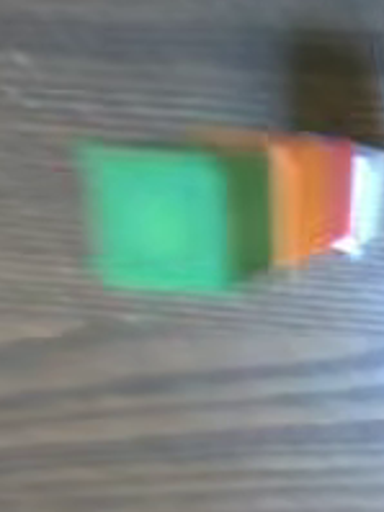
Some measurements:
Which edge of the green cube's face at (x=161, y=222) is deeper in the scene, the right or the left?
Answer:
Left
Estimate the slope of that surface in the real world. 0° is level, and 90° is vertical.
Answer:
4 deg
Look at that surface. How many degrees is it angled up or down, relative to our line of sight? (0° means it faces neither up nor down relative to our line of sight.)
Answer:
7 deg down
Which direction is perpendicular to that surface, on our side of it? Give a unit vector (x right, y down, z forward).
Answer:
[-0.39, 0.14, -0.91]
